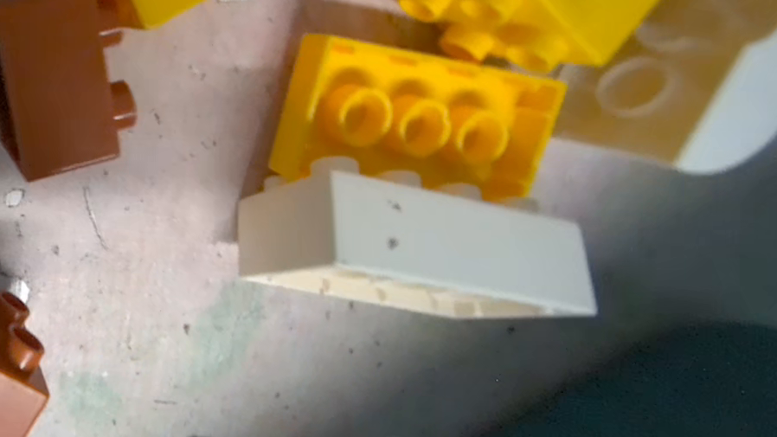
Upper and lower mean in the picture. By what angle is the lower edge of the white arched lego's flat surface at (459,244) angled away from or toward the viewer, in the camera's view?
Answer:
4 degrees toward
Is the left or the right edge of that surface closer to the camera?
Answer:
left
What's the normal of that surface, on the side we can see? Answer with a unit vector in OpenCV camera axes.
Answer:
x=0.71, y=-0.07, z=-0.70
